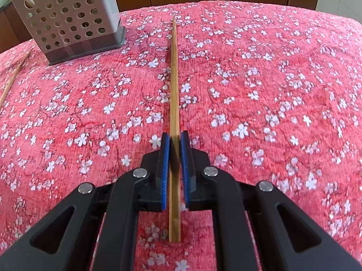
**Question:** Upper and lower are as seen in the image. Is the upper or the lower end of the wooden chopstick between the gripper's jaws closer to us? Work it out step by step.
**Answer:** Ends: lower column 175, row 241; upper column 174, row 18
Axis, upper to lower (right, down, forward): [0.02, 0.89, -0.45]
Result: Lower

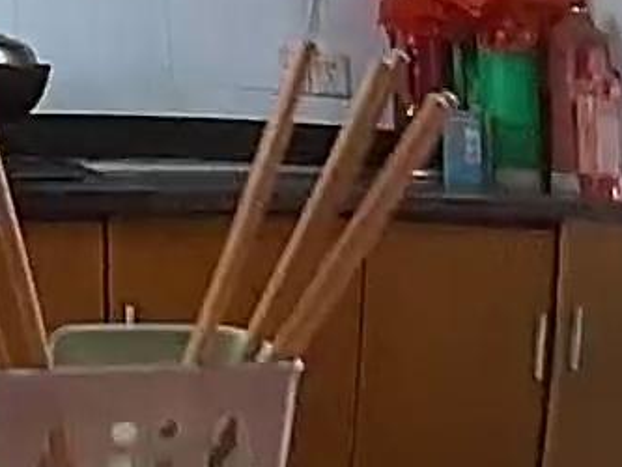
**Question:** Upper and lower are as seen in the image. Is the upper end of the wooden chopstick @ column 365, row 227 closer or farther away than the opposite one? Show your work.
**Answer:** Ends: upper column 445, row 96; lower column 279, row 357
Axis, lower to upper (right, down, forward): [0.54, -0.81, -0.22]
Result: Closer

